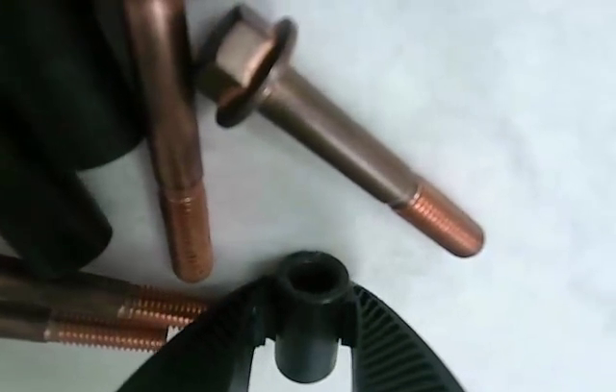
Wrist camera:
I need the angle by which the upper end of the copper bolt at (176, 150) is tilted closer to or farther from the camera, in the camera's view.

closer by 36 degrees

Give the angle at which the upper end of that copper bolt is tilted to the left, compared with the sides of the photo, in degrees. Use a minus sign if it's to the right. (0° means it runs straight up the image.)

9

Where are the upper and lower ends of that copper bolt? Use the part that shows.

(152, 0) and (196, 281)

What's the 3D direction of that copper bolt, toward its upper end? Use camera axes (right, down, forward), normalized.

(0.08, -0.77, -0.63)

